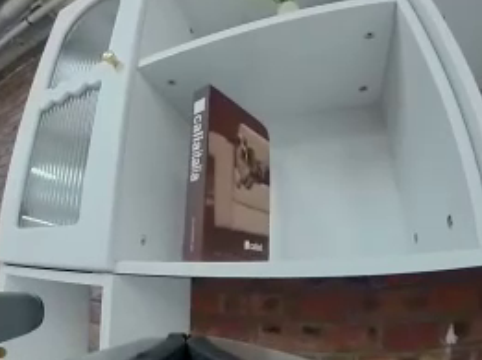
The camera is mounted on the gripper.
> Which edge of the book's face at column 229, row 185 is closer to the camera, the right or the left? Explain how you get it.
Normal (right, down, forward): x=0.81, y=-0.15, z=-0.56
Result: left
